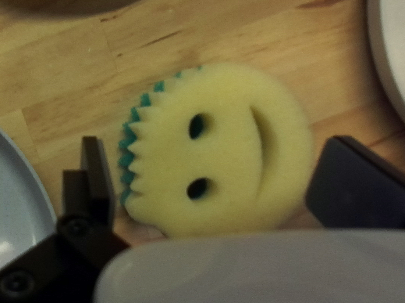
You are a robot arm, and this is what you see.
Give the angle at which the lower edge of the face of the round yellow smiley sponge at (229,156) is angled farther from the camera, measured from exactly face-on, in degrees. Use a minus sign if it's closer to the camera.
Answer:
4
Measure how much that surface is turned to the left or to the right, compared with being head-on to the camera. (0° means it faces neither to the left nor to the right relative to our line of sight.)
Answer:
Right by 25 degrees
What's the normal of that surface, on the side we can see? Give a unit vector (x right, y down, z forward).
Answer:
(0.36, 0.05, -0.93)
